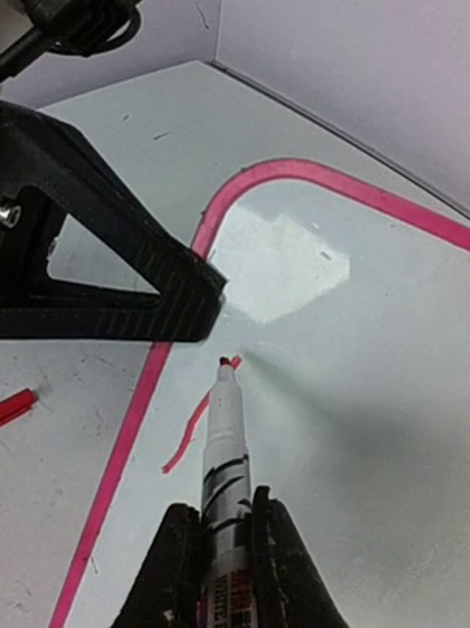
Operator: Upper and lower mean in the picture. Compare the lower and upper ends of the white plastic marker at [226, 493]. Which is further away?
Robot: upper
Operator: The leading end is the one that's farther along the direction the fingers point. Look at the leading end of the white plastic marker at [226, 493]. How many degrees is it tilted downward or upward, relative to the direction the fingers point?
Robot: down by 7°
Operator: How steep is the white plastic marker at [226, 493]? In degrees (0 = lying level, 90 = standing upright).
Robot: 24°
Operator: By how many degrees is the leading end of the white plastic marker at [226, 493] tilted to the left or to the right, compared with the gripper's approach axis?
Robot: left by 1°
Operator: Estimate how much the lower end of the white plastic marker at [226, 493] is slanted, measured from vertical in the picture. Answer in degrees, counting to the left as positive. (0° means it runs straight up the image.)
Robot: -1
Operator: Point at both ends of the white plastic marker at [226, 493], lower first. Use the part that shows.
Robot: [229, 627] and [223, 358]
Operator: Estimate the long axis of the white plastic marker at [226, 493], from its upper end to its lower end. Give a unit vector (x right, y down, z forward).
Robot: [0.03, 0.44, -0.90]
